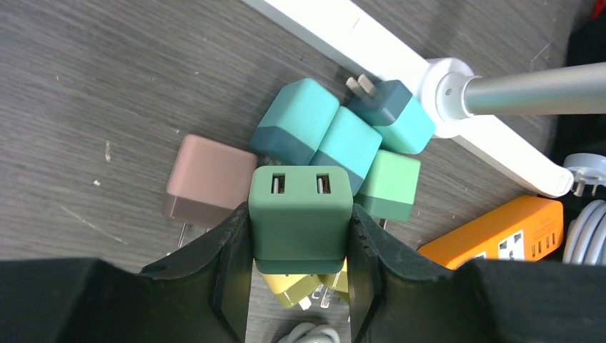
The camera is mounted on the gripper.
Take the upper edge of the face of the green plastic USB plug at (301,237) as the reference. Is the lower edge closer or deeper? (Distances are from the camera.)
deeper
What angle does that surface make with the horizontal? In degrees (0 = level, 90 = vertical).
34 degrees
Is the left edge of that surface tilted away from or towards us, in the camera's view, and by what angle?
away from us by 3 degrees
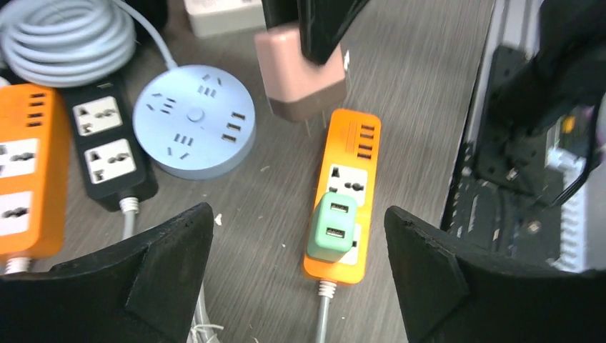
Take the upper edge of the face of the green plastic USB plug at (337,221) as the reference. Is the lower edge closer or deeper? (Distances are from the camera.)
closer
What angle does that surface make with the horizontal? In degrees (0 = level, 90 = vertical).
2 degrees
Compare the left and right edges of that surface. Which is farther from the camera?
the right edge
